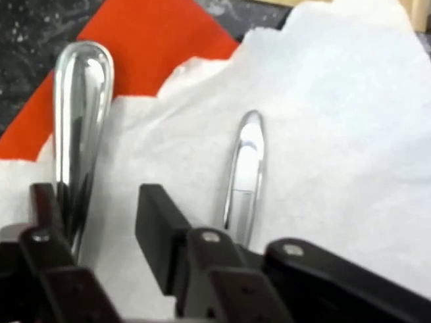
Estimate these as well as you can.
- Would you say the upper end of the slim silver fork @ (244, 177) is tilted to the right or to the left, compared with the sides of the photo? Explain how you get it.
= Ends: upper (255, 110); lower (233, 244)
Result: right
